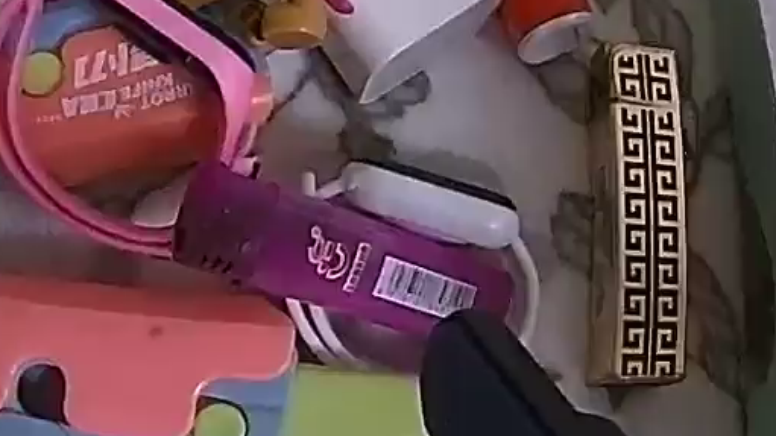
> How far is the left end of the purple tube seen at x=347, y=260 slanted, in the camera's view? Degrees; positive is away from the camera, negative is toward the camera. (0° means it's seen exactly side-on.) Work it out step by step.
Ends: left x=177, y=213; right x=517, y=304
Axis, right to left (right, down, forward): (-0.82, -0.24, -0.52)
Result: -31
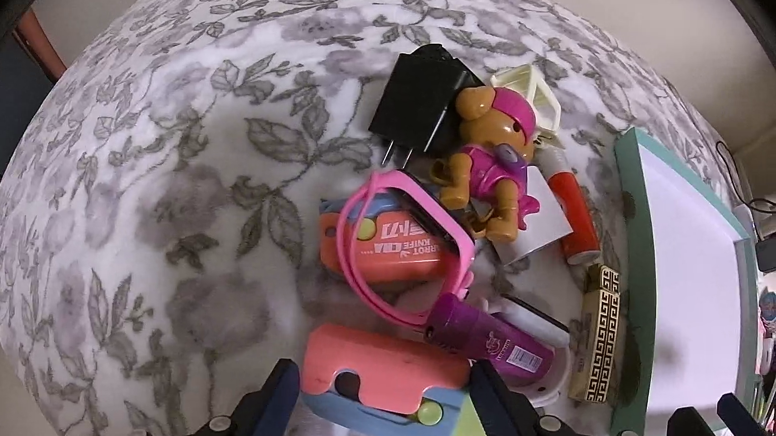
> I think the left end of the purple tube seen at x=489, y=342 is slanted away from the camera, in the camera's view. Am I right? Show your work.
Ends: left x=431, y=310; right x=546, y=374
Axis, right to left (right, down, forward): (-0.80, -0.52, -0.31)
Result: No
